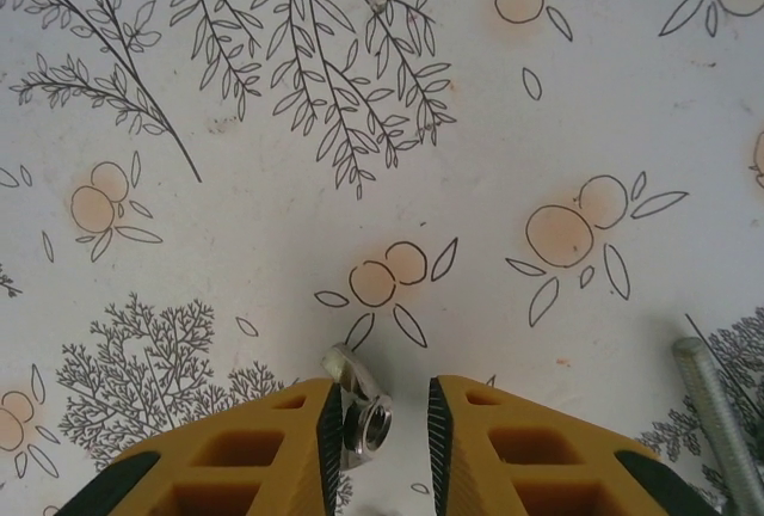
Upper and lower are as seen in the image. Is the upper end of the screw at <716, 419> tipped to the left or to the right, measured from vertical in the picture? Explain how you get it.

Ends: upper <686, 337>; lower <754, 515>
Result: to the left

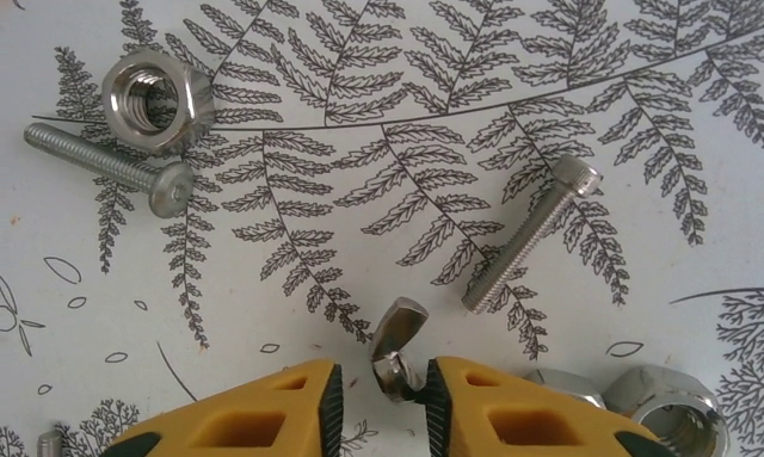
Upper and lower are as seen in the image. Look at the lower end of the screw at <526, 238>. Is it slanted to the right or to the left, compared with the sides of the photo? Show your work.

Ends: lower <469, 310>; upper <585, 163>
Result: to the left

